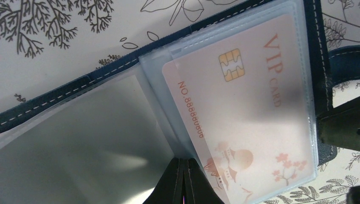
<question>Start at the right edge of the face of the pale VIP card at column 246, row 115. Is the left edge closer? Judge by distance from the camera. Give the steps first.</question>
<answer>Normal (right, down, forward): x=0.17, y=0.30, z=-0.94
Result: yes</answer>
